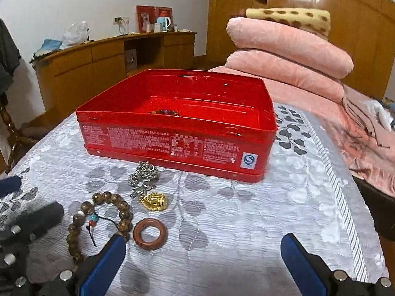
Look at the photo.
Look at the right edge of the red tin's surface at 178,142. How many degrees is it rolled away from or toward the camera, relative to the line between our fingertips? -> Toward by 12 degrees
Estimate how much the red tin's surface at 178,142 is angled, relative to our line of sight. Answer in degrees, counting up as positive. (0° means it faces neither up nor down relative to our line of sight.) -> -33
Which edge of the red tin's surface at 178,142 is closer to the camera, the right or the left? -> Right
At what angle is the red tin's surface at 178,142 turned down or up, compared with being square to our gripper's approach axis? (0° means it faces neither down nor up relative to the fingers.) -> Down by 30 degrees
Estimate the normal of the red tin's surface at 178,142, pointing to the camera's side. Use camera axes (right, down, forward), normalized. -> (-0.23, 0.54, -0.81)
